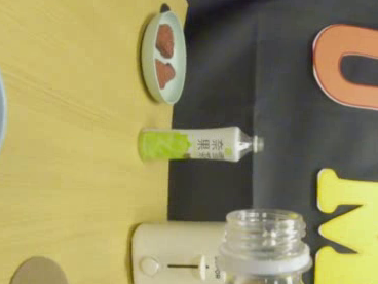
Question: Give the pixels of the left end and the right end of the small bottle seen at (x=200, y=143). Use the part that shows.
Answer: (x=139, y=145) and (x=262, y=144)

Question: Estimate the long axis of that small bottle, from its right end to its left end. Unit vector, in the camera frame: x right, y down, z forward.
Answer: [-0.99, 0.00, 0.16]

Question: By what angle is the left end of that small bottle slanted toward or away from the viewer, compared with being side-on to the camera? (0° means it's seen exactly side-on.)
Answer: away by 8 degrees

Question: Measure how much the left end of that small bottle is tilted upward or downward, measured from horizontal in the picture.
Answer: 0 degrees

